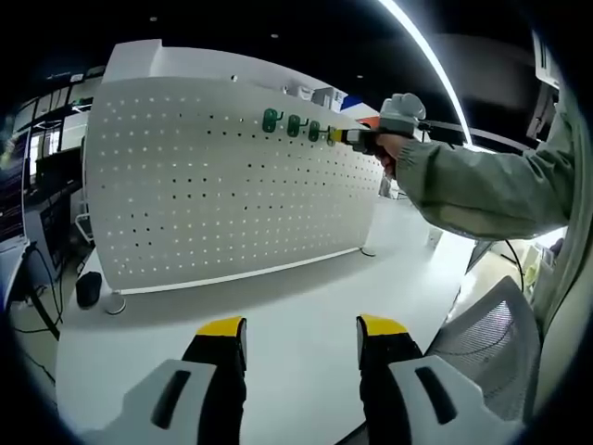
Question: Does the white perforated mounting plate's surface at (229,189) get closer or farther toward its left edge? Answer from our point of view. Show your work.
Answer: Normal (right, down, forward): x=0.56, y=0.35, z=-0.75
Result: closer

